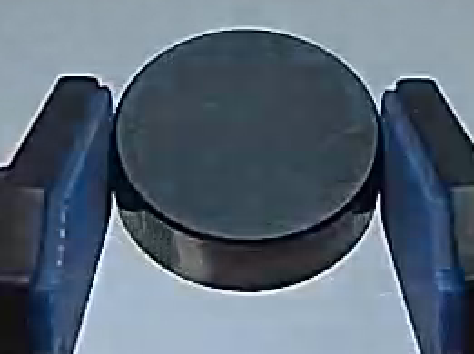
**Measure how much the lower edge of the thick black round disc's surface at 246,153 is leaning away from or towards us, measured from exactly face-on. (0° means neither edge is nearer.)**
35° towards us.

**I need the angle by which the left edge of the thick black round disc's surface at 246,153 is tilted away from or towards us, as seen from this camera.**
2° away from us.

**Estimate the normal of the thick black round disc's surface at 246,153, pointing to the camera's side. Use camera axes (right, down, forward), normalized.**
(-0.04, -0.56, -0.83)

